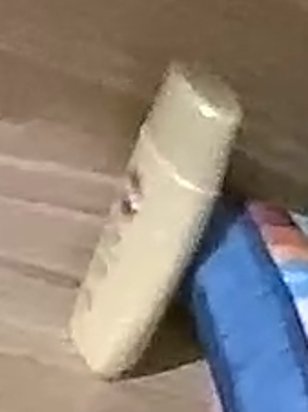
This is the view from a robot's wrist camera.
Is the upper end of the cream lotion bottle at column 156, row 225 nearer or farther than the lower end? Nearer.
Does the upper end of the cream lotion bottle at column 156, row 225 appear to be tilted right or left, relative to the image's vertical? Right.
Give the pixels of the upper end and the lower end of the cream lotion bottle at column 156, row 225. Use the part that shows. column 209, row 73 and column 93, row 374
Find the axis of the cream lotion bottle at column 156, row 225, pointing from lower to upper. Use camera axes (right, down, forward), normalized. [0.36, -0.84, -0.41]
